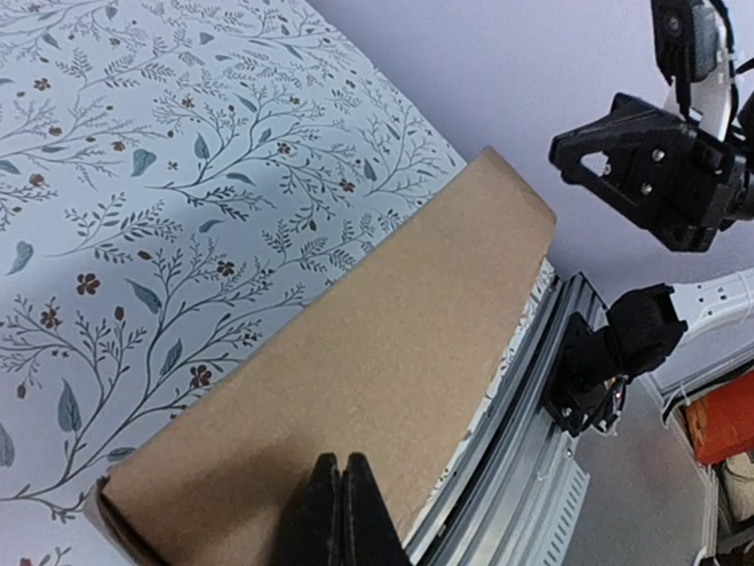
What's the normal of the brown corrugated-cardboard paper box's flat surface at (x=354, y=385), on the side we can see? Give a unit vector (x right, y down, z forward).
(0.51, -0.55, -0.67)

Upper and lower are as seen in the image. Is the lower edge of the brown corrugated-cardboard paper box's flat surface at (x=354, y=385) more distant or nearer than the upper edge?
nearer

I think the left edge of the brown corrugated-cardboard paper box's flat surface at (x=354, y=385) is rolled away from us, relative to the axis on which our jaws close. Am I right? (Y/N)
N

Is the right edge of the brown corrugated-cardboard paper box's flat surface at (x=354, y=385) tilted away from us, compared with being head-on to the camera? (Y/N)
Y

